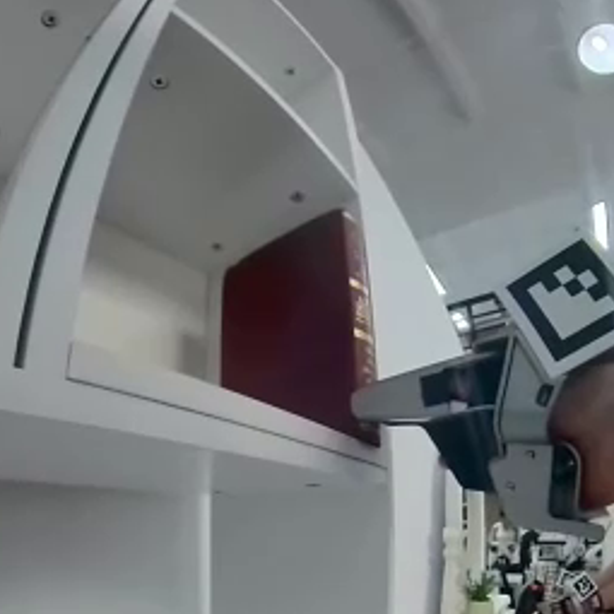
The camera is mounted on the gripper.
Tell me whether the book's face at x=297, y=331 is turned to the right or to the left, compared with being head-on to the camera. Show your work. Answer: Normal (right, down, forward): [-0.54, -0.42, -0.73]
Result: Left.
